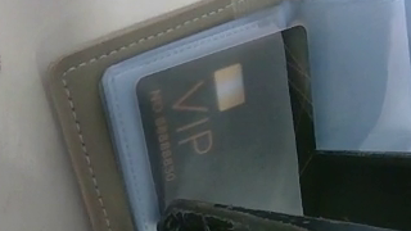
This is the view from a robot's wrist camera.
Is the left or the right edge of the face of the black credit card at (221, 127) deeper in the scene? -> The right edge.
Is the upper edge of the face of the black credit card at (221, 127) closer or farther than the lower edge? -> Closer.
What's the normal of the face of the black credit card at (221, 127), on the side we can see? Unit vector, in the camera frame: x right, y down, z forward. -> (0.56, 0.10, -0.82)
